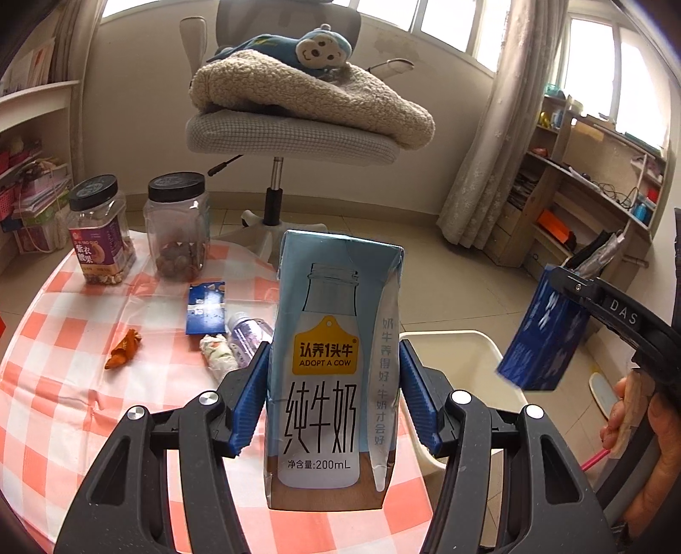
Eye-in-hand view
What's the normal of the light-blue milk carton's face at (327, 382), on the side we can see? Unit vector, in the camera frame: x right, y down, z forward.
x=0.25, y=-0.24, z=-0.94
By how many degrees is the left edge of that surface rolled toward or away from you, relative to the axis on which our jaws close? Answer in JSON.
{"direction": "toward", "degrees": 13}
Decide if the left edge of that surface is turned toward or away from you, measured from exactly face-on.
toward
